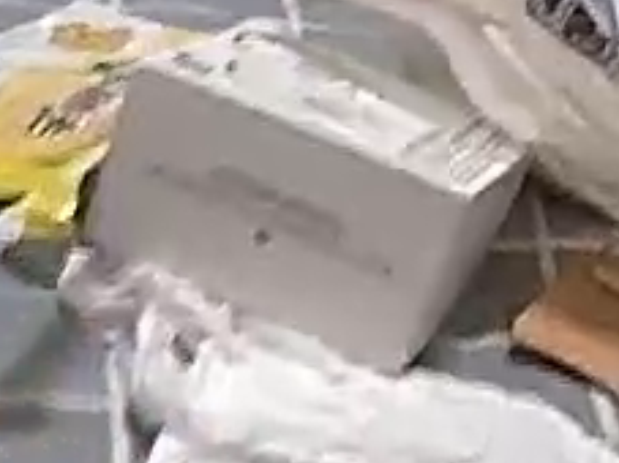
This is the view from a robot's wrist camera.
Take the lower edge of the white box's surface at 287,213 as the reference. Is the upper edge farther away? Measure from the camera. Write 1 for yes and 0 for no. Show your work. Normal (right, down, forward): [-0.30, 0.19, -0.93]
Result: 0
